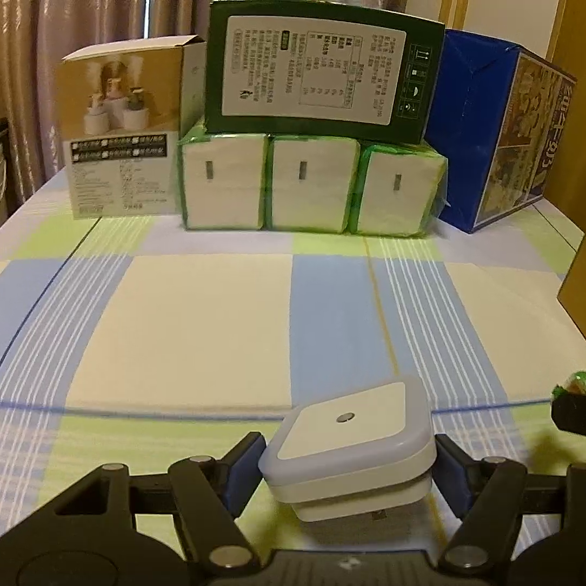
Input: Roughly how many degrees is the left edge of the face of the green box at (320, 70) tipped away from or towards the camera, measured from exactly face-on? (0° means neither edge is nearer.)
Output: Towards the camera by 5 degrees.
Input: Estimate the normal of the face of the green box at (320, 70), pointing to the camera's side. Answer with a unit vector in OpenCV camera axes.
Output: (0.05, 0.59, -0.80)
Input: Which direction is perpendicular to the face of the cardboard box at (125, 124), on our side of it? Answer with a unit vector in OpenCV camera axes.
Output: (0.05, 0.59, -0.81)
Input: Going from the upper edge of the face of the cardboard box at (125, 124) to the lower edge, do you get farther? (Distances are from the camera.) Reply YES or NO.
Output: YES
